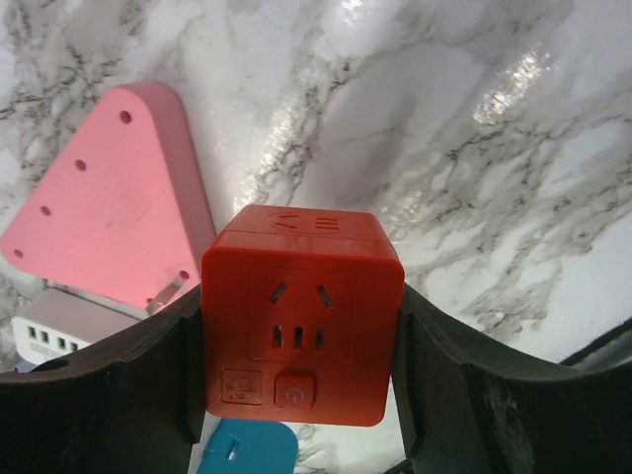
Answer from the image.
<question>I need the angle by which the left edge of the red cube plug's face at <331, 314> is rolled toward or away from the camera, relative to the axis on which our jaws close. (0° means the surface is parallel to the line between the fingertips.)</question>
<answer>0°</answer>
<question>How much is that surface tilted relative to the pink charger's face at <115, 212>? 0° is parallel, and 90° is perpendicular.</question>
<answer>17°</answer>
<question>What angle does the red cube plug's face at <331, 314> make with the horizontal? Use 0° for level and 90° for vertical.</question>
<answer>17°</answer>
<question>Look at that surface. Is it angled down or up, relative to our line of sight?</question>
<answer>down</answer>
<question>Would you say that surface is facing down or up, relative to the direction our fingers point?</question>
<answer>up</answer>
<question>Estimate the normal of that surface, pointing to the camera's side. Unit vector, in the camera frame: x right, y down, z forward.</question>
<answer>[-0.01, 0.23, -0.97]</answer>
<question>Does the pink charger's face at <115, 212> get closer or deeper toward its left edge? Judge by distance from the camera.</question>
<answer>deeper</answer>
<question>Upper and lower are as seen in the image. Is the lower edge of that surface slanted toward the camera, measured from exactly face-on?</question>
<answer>no</answer>
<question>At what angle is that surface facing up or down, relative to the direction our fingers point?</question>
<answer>up by 22°</answer>
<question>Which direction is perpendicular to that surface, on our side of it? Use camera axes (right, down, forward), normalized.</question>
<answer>[-0.18, 0.46, -0.87]</answer>
